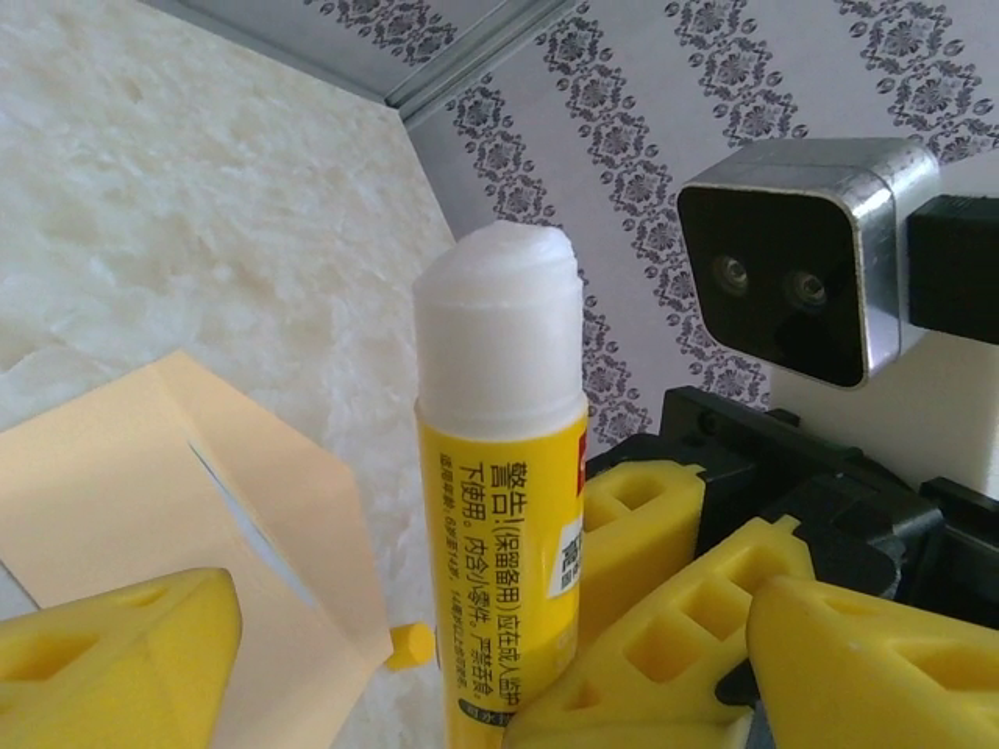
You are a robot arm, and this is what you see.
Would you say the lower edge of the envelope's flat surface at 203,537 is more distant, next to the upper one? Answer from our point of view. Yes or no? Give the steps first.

Normal (right, down, forward): x=0.82, y=-0.40, z=-0.42
Result: No

